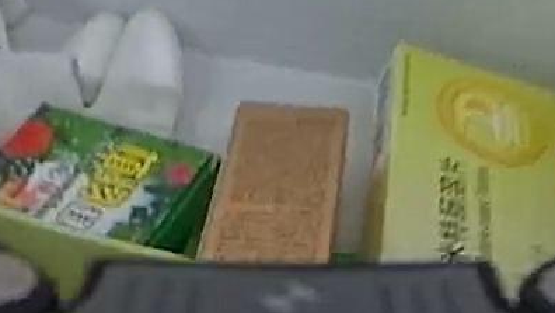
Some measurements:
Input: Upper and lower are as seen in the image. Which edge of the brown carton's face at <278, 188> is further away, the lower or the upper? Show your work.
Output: Normal (right, down, forward): (0.00, -0.73, -0.69)
Result: Upper
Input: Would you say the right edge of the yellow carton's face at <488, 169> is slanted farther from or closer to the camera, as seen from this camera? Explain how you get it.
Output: Normal (right, down, forward): (0.28, -0.64, -0.72)
Result: Farther
